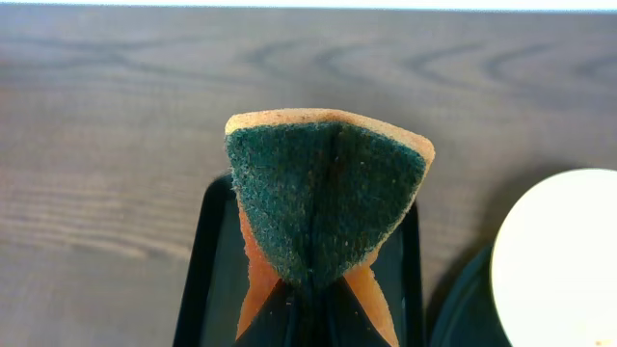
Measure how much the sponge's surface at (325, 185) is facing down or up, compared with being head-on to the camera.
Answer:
Down by 14 degrees
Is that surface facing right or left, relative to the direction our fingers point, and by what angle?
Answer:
Right by 2 degrees
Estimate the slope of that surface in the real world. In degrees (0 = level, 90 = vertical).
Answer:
36 degrees
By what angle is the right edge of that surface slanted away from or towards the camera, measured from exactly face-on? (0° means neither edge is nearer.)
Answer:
Away by 4 degrees
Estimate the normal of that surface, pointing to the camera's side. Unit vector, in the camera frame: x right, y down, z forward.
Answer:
x=0.02, y=0.20, z=-0.98
